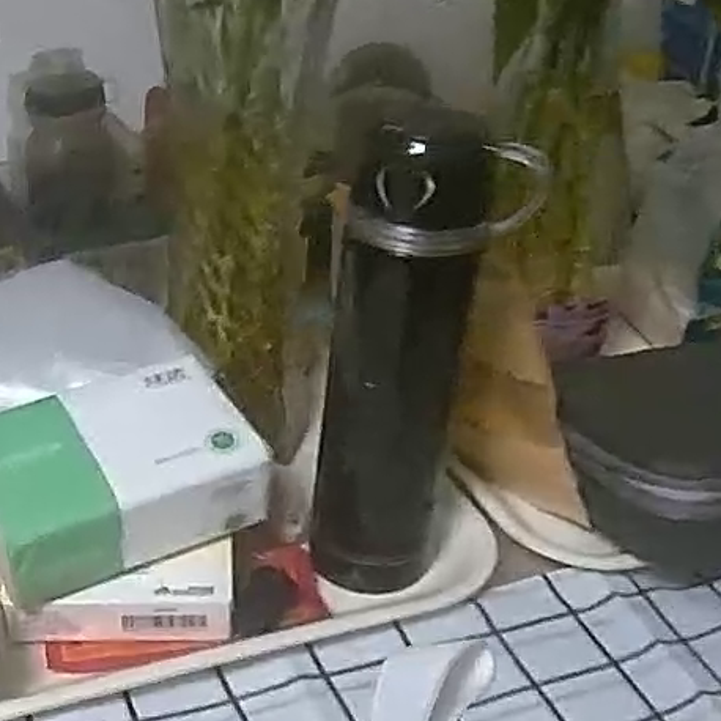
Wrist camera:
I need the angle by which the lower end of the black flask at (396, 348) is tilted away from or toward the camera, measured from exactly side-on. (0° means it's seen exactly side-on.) 29 degrees away
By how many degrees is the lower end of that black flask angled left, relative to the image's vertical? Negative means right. 9
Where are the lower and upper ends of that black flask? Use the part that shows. (361, 592) and (433, 106)
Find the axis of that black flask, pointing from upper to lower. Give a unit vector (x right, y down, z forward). (-0.11, 0.87, 0.47)
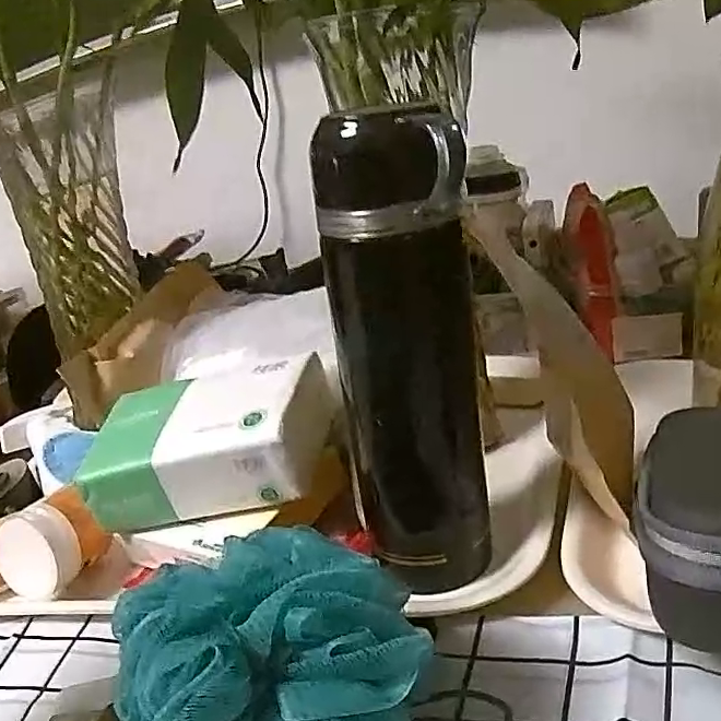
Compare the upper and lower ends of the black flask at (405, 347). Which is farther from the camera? lower
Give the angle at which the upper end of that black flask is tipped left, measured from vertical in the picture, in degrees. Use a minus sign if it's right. 8
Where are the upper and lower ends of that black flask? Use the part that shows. (374, 106) and (441, 592)
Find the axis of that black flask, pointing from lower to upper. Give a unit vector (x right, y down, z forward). (-0.17, -0.91, -0.38)
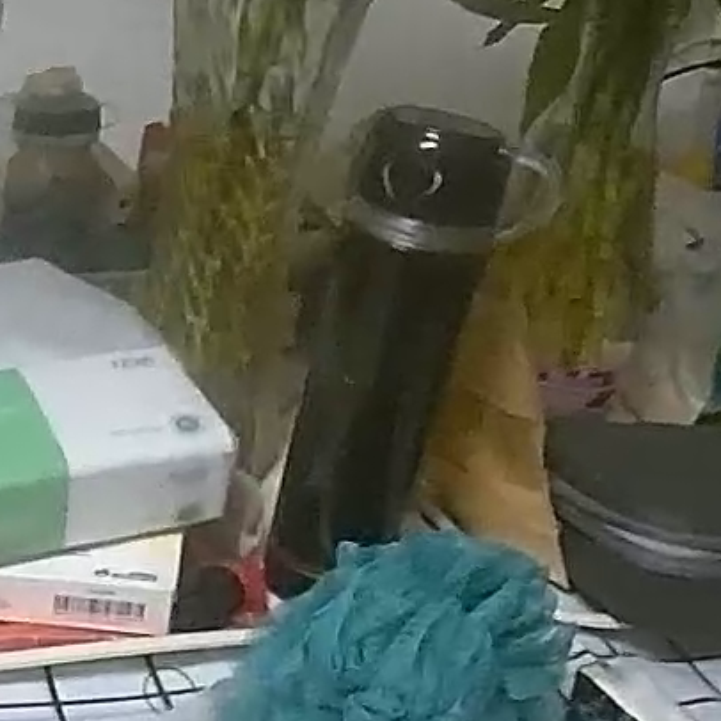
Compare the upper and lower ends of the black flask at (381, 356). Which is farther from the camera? lower
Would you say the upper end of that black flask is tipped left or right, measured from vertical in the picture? right
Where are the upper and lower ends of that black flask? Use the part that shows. (449, 113) and (318, 603)
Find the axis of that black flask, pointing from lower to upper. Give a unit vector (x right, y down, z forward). (0.22, -0.91, -0.35)
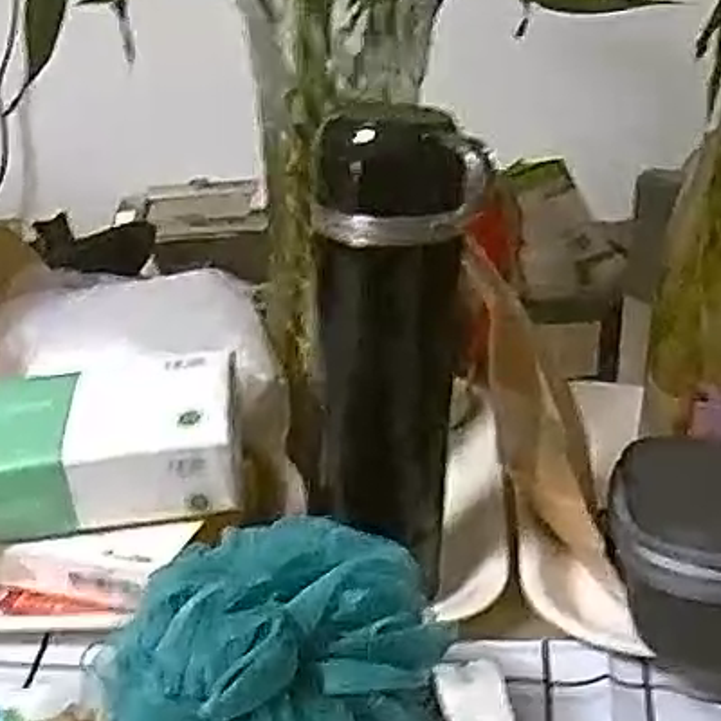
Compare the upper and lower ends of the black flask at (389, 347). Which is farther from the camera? lower
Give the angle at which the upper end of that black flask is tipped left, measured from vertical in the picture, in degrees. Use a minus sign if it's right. -4
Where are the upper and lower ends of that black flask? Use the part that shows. (405, 107) and (373, 590)
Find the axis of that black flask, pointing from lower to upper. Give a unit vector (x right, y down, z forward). (0.04, -0.92, -0.40)
